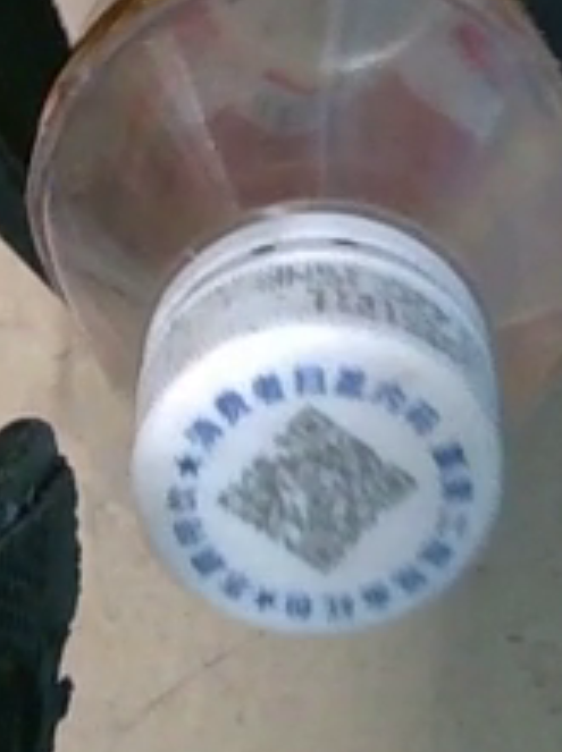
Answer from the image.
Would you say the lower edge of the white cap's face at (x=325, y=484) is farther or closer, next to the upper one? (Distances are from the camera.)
farther
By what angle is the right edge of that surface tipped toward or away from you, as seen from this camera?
0 degrees
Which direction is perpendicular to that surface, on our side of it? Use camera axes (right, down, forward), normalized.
[-0.03, 0.52, -0.86]
